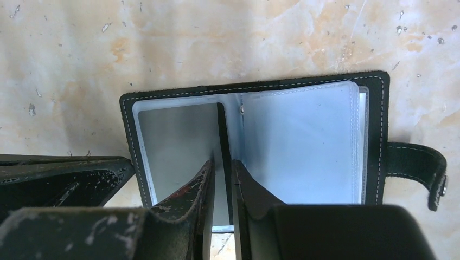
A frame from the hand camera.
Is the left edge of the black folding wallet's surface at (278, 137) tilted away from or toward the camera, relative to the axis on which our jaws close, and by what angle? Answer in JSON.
{"direction": "away", "degrees": 10}
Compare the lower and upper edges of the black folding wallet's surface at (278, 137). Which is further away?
the lower edge
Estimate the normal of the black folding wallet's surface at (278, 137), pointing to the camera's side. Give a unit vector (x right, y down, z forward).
(-0.16, 0.23, -0.96)
